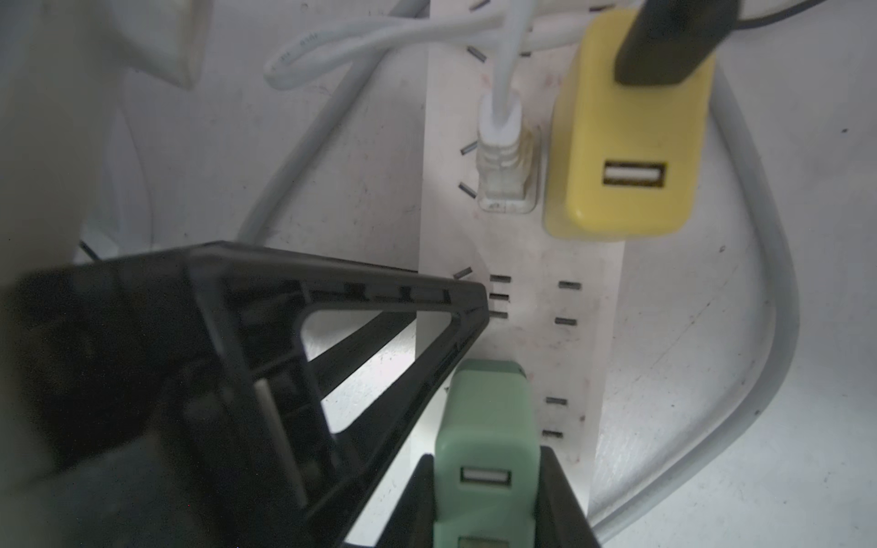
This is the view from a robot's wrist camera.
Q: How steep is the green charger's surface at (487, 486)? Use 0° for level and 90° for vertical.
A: 4°
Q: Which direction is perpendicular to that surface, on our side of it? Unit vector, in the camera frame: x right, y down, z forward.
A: x=-0.09, y=0.05, z=-0.99
